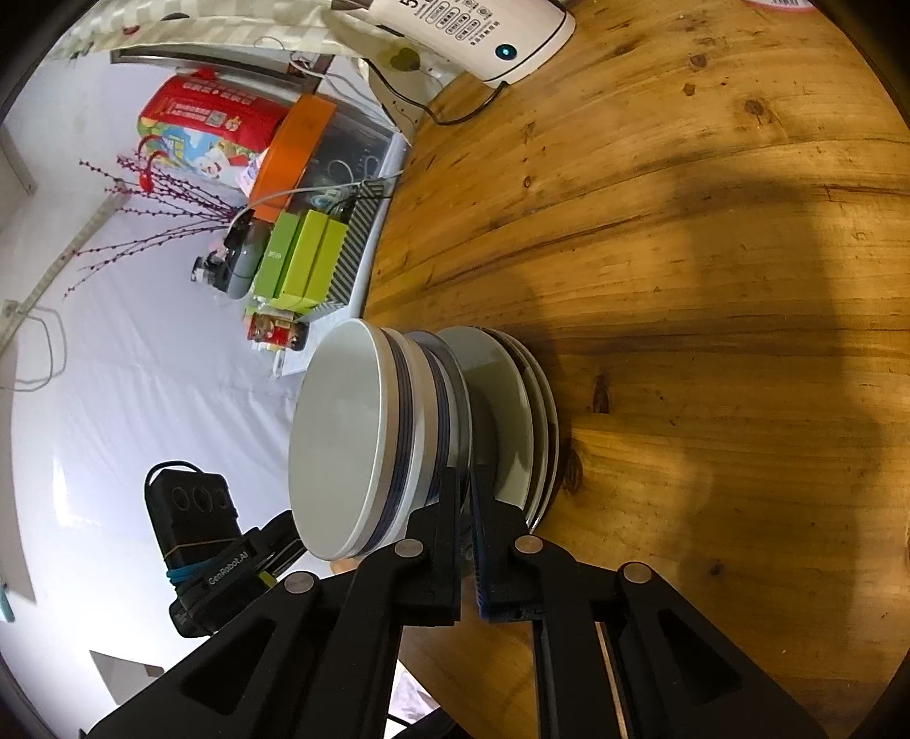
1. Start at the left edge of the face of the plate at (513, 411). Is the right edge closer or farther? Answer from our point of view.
closer
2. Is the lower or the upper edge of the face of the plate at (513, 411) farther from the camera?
the upper edge
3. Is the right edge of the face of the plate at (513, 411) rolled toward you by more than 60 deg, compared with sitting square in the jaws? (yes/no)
no
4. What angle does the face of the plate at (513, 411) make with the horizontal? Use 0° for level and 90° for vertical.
2 deg
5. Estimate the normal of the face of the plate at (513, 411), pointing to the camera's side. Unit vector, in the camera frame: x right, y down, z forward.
[-0.78, -0.19, -0.60]
